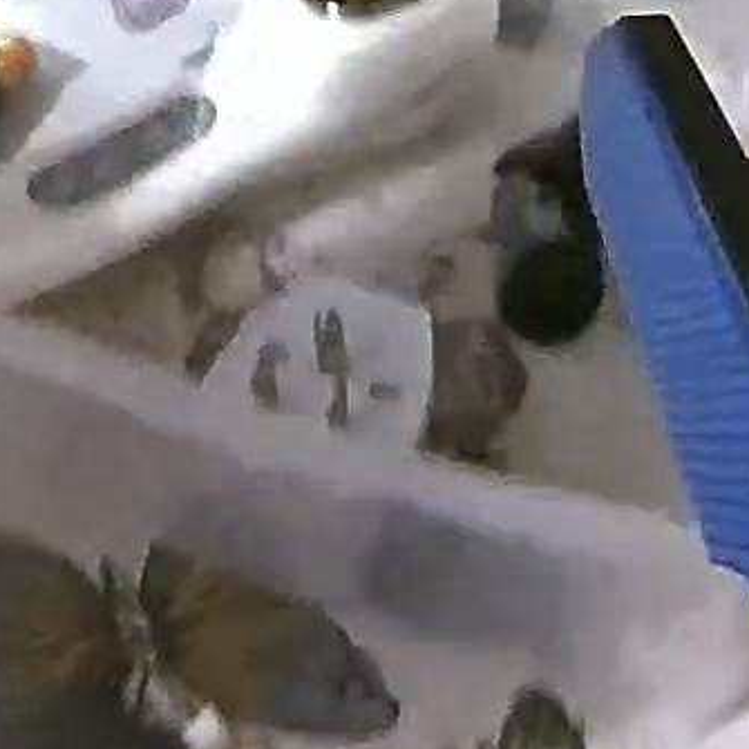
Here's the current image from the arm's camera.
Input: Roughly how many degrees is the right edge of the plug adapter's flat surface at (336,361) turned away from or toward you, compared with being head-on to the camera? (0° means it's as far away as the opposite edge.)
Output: 1° toward
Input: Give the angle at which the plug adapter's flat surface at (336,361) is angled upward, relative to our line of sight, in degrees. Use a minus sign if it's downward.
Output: 29
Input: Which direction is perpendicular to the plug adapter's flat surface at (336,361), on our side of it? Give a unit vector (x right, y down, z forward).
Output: x=0.00, y=-0.48, z=-0.88
